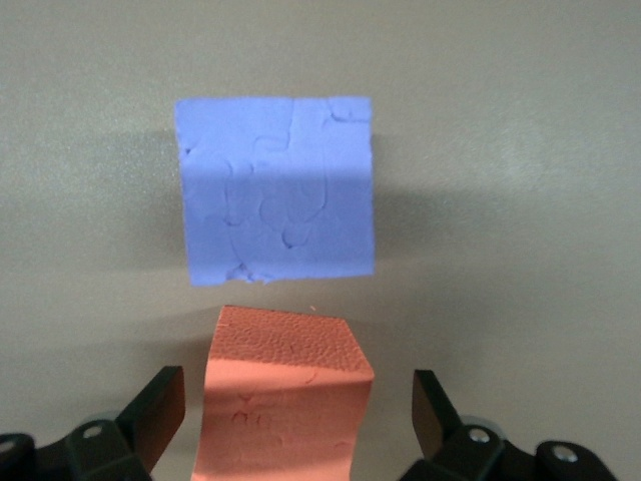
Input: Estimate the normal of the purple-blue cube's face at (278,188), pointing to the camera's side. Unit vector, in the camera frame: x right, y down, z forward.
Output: (0.15, 0.12, -0.98)
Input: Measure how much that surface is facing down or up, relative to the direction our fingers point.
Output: Down by 3°
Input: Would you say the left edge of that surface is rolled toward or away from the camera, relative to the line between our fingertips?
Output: Toward
